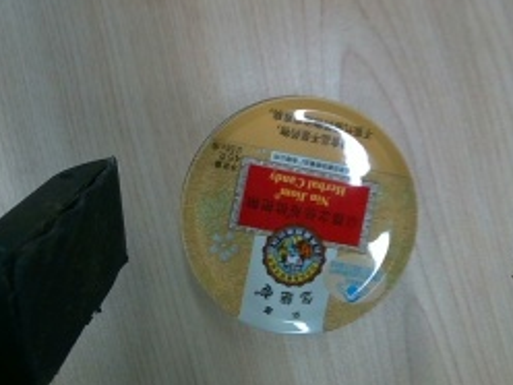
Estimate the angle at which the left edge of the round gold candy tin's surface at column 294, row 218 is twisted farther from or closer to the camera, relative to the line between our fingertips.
closer by 4 deg
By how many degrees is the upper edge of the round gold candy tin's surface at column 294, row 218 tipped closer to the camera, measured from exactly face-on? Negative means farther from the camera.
8
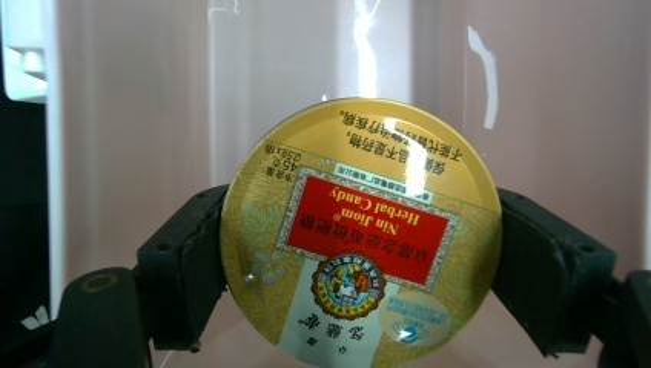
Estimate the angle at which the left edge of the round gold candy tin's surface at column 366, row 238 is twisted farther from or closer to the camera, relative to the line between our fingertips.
closer by 2 deg
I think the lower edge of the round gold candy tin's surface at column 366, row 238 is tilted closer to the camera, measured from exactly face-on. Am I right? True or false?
false
